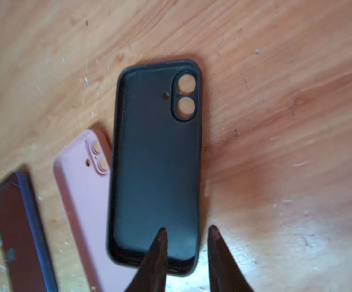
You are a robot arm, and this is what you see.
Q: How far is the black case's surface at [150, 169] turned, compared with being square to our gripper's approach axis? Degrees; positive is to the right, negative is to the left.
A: -15
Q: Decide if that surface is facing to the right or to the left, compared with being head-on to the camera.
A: To the left.
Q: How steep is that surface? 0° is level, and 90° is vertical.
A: 6°.
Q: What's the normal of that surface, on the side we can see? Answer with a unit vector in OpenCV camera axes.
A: [-0.31, -0.04, -0.95]
